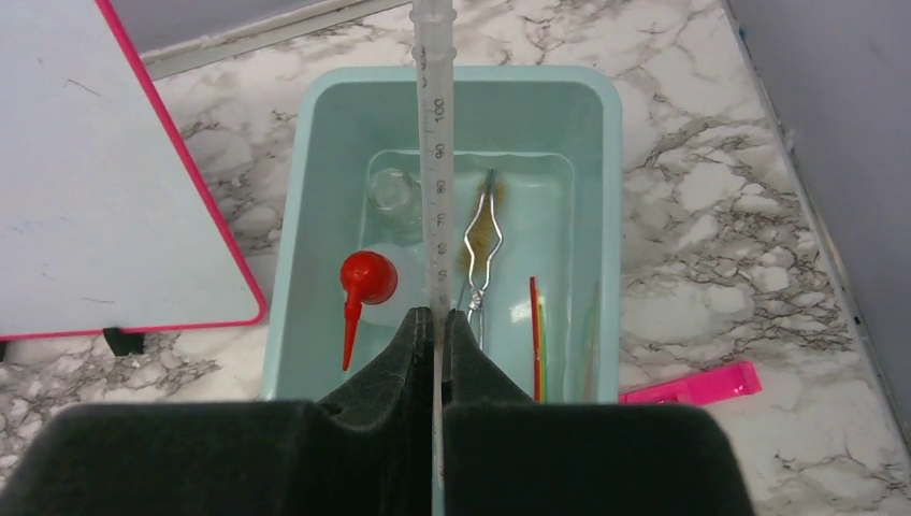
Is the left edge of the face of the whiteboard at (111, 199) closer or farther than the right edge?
farther
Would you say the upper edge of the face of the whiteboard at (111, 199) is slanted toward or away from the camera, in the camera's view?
toward
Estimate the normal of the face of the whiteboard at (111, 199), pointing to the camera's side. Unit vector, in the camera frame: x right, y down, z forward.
x=-0.07, y=0.60, z=-0.80
